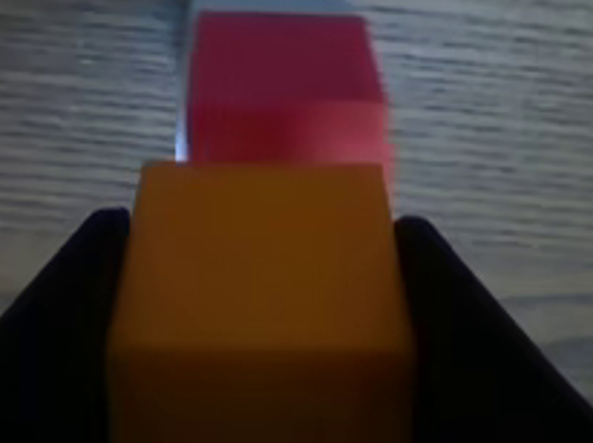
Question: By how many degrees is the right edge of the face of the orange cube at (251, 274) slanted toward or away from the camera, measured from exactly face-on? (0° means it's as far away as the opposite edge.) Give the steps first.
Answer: Normal (right, down, forward): (0.04, -0.70, -0.72)
Result: Away by 1°.

